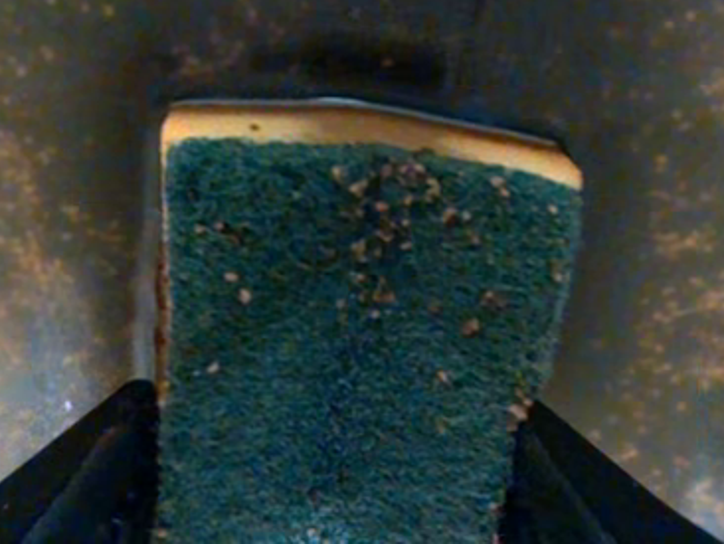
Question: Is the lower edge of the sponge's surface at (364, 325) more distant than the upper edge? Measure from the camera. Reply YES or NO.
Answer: YES

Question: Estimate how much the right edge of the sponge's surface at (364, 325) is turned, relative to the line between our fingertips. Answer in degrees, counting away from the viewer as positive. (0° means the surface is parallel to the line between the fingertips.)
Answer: 0

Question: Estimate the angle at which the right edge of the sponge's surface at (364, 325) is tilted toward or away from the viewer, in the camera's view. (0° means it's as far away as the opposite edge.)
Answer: away by 3 deg

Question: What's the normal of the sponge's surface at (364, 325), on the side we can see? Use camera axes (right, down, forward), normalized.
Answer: (0.05, 0.25, -0.97)

